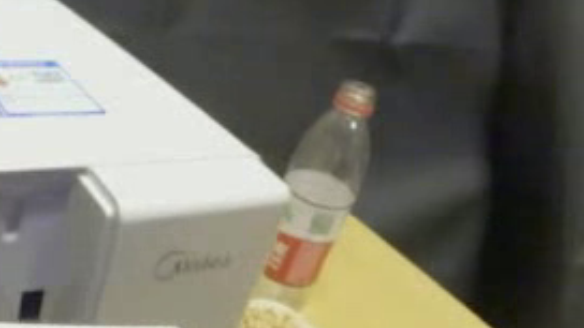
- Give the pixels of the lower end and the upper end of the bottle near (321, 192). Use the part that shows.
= (280, 301) and (355, 80)
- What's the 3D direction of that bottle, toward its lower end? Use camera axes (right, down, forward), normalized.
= [-0.25, 0.93, 0.27]
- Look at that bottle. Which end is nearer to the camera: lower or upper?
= upper
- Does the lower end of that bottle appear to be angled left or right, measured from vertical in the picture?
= left
